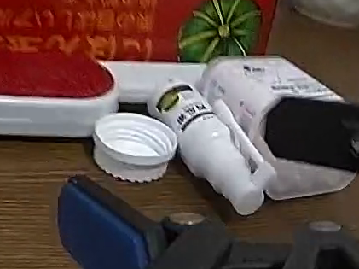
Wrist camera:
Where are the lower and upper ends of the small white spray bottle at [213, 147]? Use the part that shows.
[258, 209] and [167, 85]
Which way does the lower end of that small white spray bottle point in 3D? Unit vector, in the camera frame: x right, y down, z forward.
(0.46, 0.63, -0.63)
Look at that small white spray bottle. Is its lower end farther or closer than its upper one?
Closer.
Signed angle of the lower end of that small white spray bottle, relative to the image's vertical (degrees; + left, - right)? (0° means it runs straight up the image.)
-36
